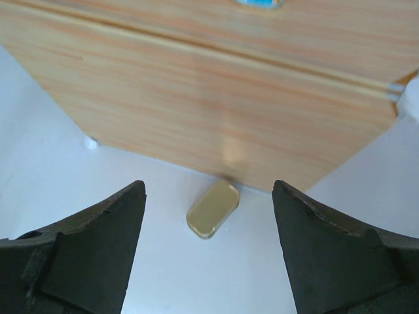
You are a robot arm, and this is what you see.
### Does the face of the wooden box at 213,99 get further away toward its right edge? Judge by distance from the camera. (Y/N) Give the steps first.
Normal (right, down, forward): [-0.29, 0.88, -0.37]
Result: N

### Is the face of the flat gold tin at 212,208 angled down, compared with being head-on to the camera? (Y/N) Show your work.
Normal (right, down, forward): [0.00, -0.37, -0.93]
Result: N

